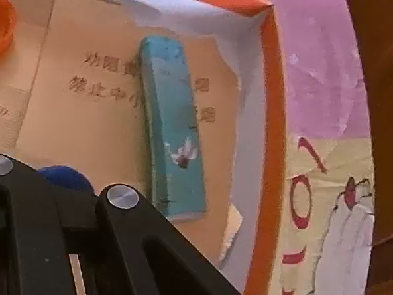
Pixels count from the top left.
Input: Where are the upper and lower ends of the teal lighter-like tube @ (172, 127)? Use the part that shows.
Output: (155, 33) and (179, 221)
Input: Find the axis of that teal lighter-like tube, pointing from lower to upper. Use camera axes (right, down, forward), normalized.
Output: x=-0.19, y=-0.94, z=0.28
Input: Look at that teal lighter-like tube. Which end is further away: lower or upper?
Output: upper
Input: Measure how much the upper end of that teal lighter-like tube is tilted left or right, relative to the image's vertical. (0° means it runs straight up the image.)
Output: left by 7 degrees
